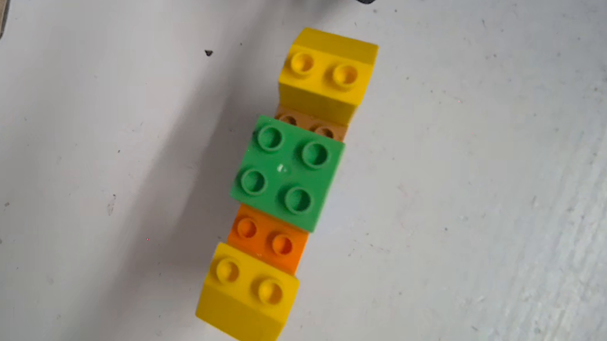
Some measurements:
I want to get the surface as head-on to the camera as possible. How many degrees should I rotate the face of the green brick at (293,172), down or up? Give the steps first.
Normal (right, down, forward): x=0.00, y=-0.17, z=-0.99
Result: turn it down by 10 degrees
